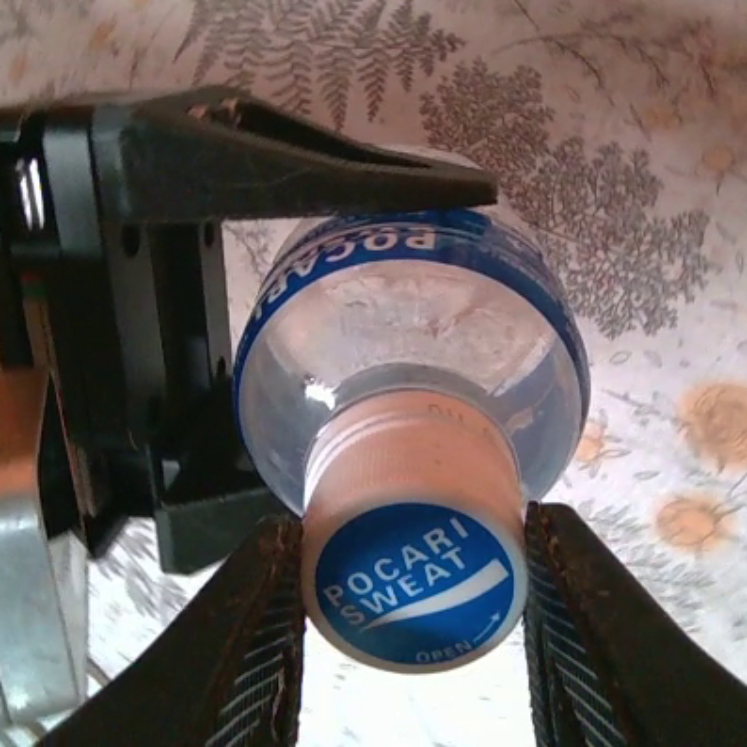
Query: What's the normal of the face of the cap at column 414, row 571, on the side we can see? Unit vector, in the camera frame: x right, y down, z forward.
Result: (-0.07, 0.45, -0.89)
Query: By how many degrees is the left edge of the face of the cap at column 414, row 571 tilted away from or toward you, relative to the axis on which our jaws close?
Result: away by 2°
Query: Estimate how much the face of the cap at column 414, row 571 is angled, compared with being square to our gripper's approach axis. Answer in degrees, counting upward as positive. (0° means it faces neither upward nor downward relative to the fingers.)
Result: 6
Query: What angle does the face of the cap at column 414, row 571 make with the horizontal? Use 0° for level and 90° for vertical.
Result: 34°
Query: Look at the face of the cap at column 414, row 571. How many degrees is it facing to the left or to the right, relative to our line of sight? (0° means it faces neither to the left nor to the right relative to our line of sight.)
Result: left by 1°
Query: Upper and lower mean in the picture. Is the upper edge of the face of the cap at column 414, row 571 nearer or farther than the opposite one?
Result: nearer
